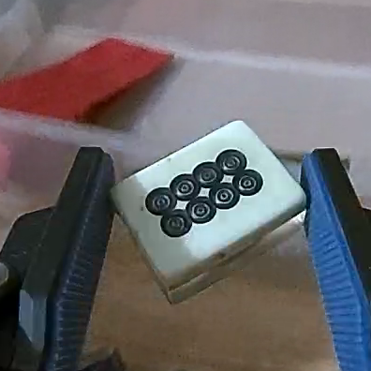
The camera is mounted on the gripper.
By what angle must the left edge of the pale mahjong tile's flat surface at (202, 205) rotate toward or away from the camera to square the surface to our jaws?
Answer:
turn it toward the camera by 7°
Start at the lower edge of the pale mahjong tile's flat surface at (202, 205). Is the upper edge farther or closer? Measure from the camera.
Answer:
farther
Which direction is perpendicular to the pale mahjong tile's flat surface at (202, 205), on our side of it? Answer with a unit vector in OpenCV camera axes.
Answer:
[-0.13, -0.43, -0.89]
